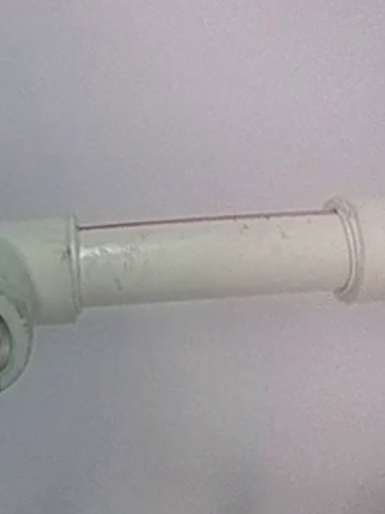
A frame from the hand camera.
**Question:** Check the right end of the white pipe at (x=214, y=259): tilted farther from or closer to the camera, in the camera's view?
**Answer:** Farther from the camera

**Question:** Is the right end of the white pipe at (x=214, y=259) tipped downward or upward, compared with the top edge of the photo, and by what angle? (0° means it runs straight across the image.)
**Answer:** 5 degrees upward

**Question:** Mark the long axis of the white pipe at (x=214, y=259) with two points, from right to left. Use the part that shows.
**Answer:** (x=350, y=249) and (x=78, y=272)

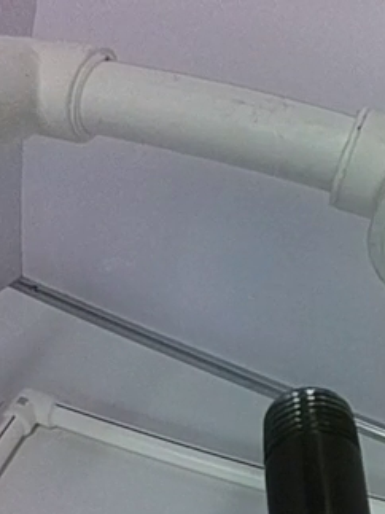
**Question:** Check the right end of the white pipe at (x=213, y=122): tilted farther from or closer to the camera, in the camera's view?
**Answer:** Closer to the camera

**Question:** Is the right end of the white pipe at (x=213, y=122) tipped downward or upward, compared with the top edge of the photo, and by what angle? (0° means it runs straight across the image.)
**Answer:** 14 degrees downward

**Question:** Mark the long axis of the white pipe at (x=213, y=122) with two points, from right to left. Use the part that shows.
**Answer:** (x=342, y=157) and (x=81, y=94)

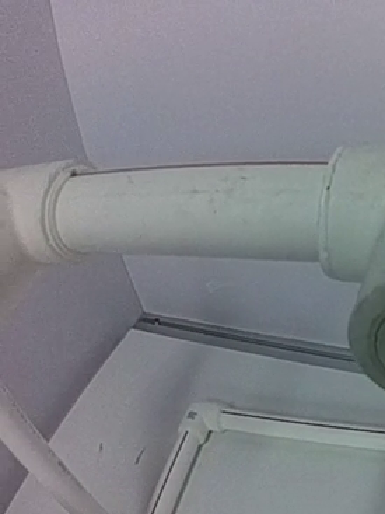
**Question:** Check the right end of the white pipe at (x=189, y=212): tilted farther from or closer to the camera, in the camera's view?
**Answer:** Closer to the camera

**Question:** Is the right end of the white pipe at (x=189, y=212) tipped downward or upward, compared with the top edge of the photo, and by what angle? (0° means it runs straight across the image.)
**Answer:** 2 degrees downward

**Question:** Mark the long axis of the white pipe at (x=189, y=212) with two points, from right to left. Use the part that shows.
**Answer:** (x=322, y=219) and (x=55, y=211)

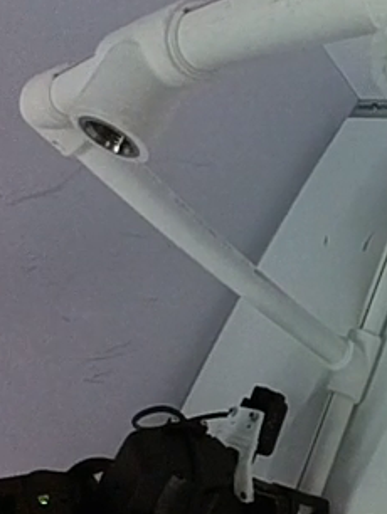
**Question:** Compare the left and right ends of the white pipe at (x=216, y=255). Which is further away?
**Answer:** The right end

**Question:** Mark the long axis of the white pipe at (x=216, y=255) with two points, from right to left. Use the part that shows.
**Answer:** (x=348, y=360) and (x=90, y=143)

